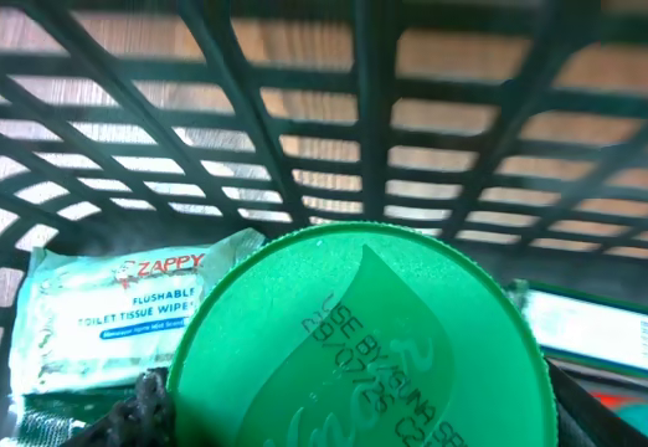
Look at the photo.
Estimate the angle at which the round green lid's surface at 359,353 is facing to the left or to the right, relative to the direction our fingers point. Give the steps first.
Normal (right, down, forward): [-0.19, -0.26, -0.95]
Fingers: [0.09, -0.44, 0.89]
Result: To the left by 8 degrees
